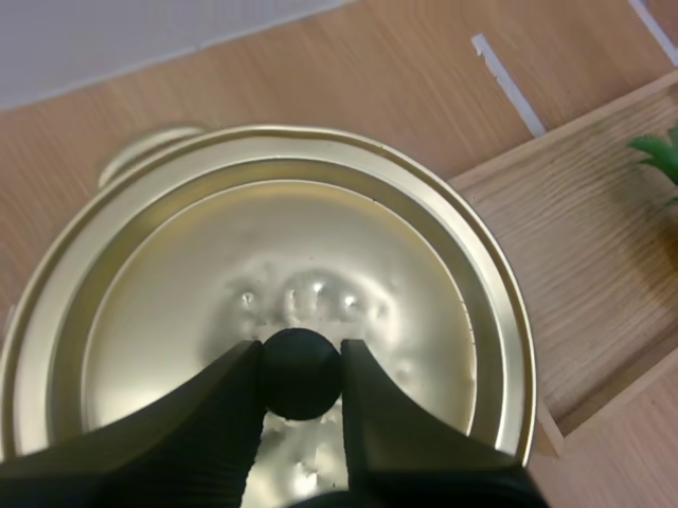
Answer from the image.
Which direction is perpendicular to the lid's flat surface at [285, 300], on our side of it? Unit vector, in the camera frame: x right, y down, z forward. [0.16, -0.13, -0.98]
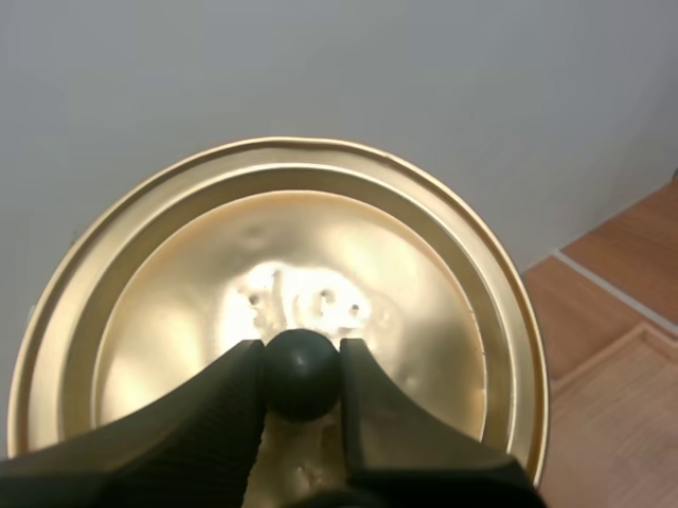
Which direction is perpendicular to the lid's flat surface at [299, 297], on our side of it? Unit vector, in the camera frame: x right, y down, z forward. [0.08, -0.22, -0.97]
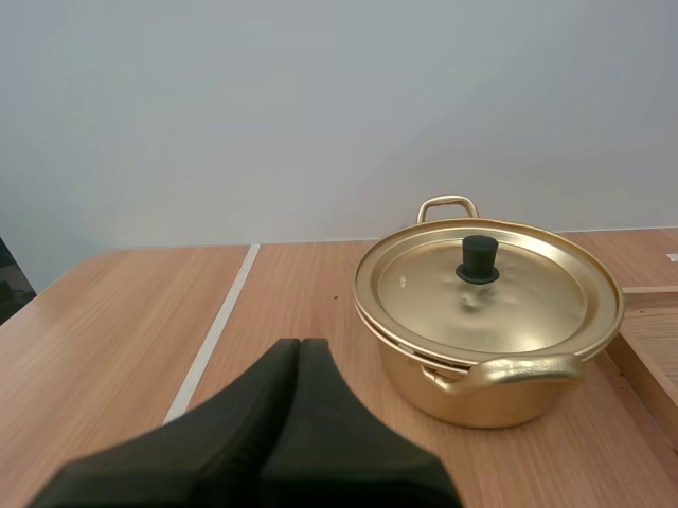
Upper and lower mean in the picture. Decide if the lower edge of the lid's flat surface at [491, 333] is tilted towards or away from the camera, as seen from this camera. towards the camera
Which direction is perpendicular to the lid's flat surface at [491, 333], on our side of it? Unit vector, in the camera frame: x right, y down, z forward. [-0.10, -0.87, -0.48]
